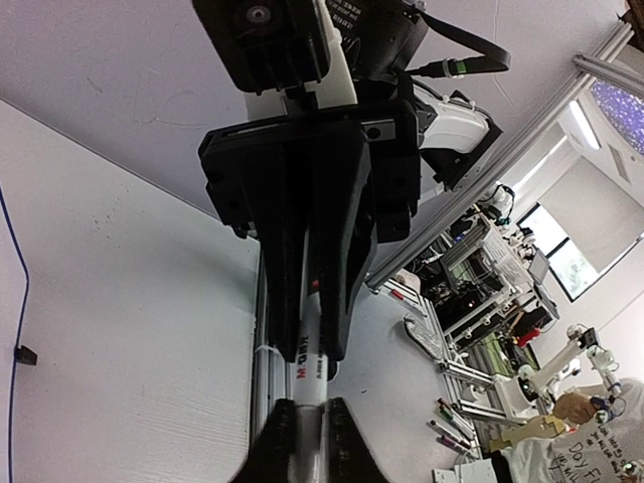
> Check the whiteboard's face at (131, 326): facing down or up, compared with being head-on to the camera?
Up.
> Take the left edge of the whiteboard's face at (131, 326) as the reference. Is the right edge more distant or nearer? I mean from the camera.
More distant.
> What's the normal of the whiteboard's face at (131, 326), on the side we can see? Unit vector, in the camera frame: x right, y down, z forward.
x=0.61, y=-0.64, z=-0.46
